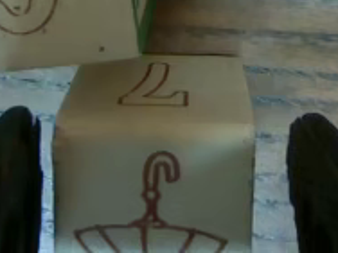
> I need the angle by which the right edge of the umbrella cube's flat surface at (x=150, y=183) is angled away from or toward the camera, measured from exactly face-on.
toward the camera by 3 deg
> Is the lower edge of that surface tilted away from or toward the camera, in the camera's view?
away from the camera
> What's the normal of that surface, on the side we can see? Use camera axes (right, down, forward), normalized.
[-0.02, 0.39, -0.92]
